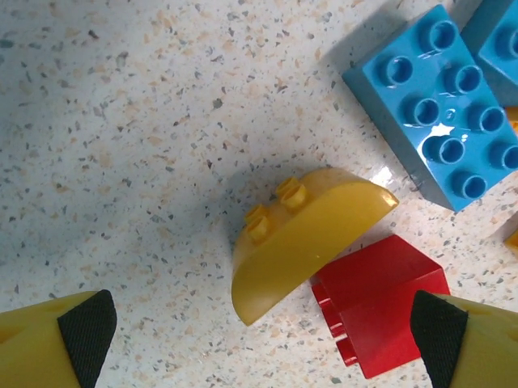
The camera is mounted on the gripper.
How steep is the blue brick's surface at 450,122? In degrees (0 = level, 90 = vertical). 1°
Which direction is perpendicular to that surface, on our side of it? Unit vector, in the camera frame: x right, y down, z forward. (0.05, 0.25, -0.97)
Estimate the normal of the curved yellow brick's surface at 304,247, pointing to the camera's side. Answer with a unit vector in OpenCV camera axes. (0.06, 0.21, -0.97)
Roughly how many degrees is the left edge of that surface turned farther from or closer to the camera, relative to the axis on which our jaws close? 5° closer to the camera
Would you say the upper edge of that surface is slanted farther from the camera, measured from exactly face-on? no
